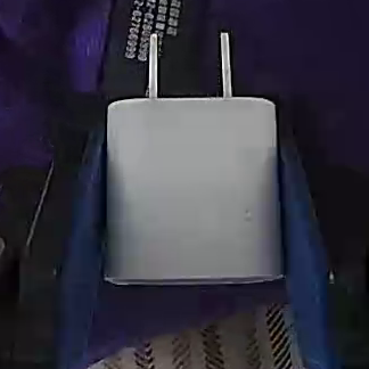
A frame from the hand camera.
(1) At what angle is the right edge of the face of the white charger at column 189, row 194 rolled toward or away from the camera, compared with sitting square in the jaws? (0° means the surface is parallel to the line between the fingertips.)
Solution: 1 deg toward the camera
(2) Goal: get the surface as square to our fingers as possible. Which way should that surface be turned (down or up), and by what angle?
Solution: Turn it 33 deg down
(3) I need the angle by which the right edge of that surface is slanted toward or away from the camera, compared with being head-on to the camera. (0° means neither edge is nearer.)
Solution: 0 deg
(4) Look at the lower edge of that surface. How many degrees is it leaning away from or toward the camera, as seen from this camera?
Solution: 3 deg away from the camera
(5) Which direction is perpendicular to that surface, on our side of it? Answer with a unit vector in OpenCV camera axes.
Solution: [-0.01, 0.05, -1.00]
